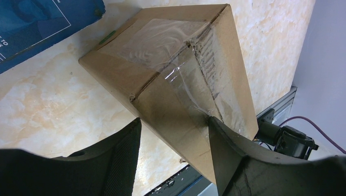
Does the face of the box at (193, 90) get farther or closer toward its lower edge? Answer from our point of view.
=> farther
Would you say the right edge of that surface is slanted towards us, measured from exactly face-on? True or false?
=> false
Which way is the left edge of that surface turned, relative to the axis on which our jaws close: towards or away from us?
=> towards us
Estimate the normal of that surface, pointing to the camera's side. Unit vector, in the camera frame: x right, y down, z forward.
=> (0.61, 0.32, -0.73)
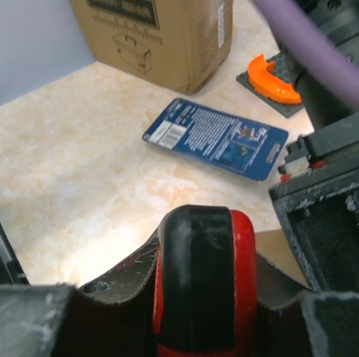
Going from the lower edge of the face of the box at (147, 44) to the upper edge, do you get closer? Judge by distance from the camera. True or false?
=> true
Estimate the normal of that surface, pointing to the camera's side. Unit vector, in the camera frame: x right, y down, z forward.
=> (-0.55, 0.73, -0.41)
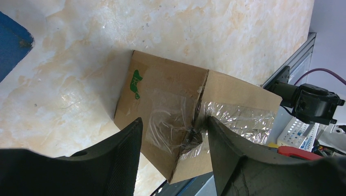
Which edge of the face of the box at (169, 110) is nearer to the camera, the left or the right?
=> the right edge
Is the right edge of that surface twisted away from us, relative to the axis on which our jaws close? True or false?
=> false
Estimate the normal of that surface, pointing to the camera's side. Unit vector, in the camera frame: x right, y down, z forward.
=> (-0.71, -0.14, -0.69)
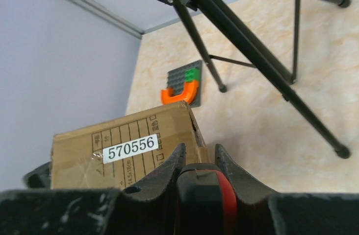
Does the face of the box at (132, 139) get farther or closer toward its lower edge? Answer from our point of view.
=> closer
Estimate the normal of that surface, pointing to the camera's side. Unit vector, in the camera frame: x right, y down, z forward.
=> (-0.02, -0.51, -0.86)
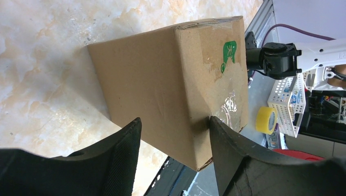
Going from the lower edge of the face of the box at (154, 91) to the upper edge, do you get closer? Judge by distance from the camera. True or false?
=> true
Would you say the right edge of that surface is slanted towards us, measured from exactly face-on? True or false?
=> true
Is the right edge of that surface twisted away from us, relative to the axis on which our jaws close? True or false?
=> false
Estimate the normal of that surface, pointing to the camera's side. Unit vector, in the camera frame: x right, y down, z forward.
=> (-0.74, 0.33, -0.59)
